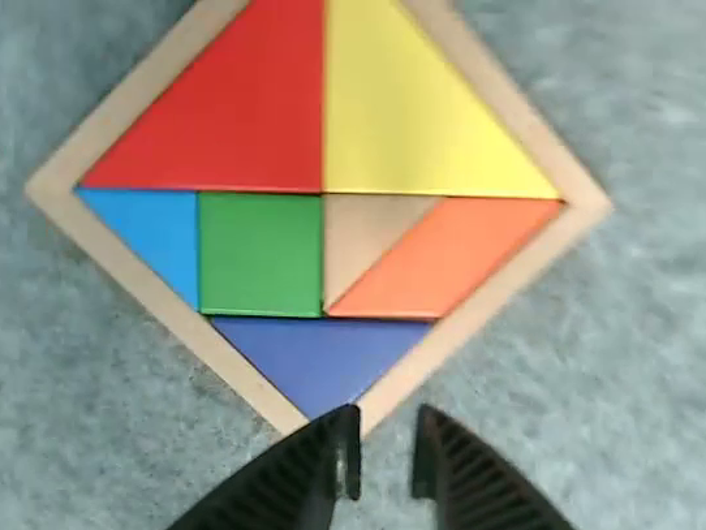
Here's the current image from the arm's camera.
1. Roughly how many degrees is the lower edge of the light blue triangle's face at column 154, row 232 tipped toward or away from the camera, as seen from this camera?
Away from the camera by 6°
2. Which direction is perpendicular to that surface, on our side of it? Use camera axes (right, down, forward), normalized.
x=-0.05, y=0.14, z=-0.99
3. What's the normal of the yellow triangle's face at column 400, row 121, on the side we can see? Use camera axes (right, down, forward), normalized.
x=0.00, y=0.09, z=-1.00
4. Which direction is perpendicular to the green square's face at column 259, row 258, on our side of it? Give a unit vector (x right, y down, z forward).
x=-0.04, y=0.13, z=-0.99
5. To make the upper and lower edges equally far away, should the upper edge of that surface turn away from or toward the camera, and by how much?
Turn it away from the camera by 7°
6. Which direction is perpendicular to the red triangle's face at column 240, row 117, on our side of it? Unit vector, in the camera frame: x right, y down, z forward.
x=-0.05, y=0.09, z=-0.99
